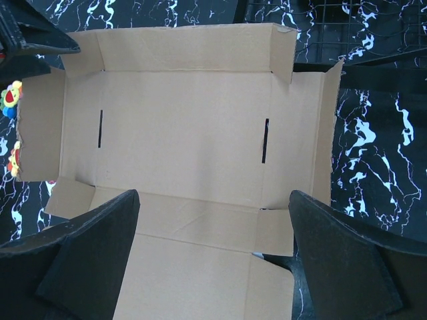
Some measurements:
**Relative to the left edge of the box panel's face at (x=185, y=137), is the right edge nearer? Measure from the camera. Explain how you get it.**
Normal (right, down, forward): (-0.26, 0.00, -0.96)
Result: Yes.

